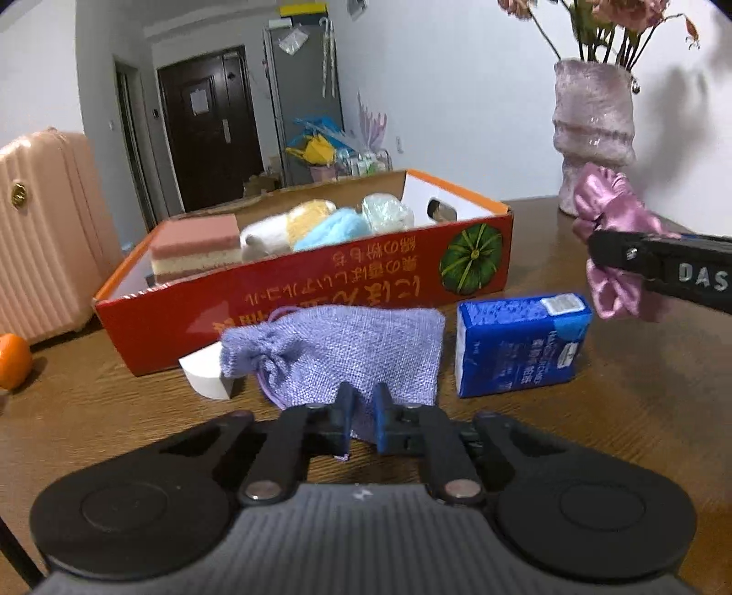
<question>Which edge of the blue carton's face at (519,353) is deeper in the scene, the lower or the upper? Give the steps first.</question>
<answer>Normal (right, down, forward): [0.00, 0.56, -0.83]
Result: Lower.</answer>
